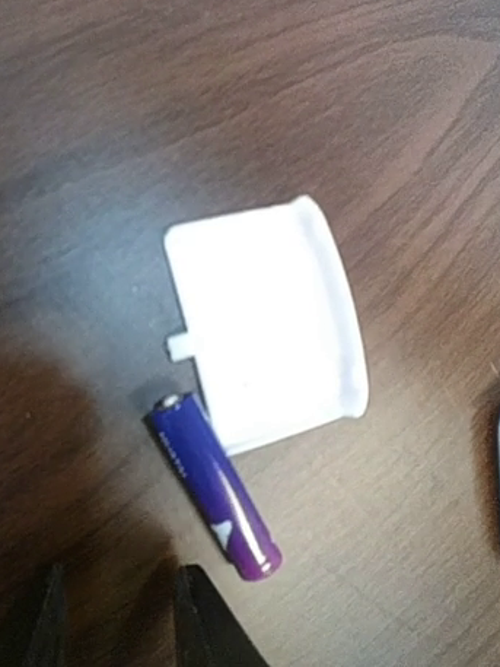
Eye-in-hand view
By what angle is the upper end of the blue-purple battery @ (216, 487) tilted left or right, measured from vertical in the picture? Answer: 29 deg left
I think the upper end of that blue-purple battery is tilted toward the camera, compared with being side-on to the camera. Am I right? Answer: yep
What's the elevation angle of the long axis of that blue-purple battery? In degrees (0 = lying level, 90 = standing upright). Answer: 2 deg
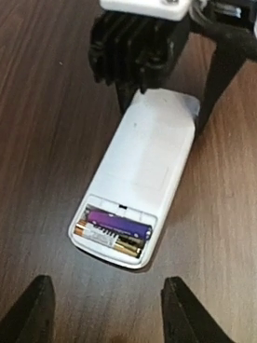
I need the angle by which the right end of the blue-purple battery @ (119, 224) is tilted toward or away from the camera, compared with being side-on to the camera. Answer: 10 deg toward the camera
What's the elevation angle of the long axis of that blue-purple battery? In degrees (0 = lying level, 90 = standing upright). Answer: 0 deg
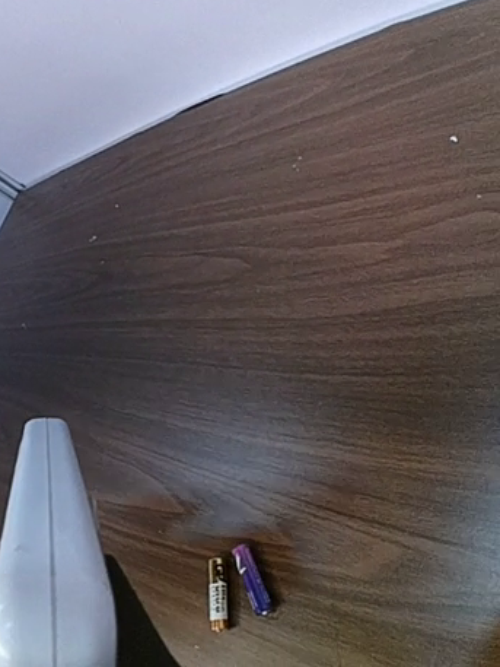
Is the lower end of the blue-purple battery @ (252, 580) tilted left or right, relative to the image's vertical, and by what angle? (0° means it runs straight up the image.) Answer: 22 deg right
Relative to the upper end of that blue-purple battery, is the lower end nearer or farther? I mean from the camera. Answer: nearer
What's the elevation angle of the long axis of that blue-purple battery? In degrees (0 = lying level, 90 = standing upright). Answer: 0 deg
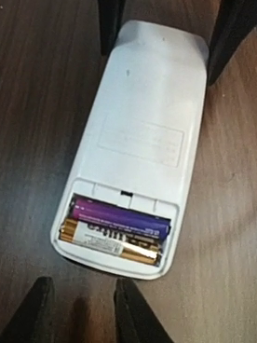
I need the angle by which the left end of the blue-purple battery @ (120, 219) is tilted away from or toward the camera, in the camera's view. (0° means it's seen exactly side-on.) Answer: 1 deg toward the camera
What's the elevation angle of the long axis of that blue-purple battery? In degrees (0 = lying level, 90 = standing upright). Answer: 1 deg
